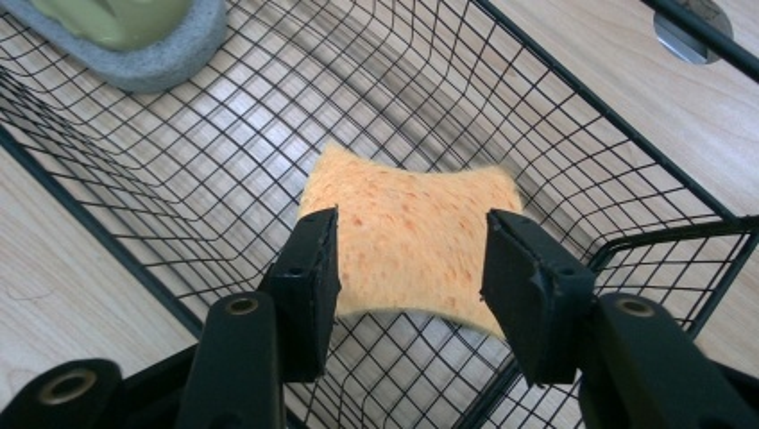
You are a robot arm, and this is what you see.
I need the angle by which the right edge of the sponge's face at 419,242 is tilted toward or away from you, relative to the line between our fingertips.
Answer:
0 degrees
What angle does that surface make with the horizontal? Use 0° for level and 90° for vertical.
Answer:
6 degrees
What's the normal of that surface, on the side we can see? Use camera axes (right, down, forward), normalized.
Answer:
x=0.01, y=-0.10, z=-0.99
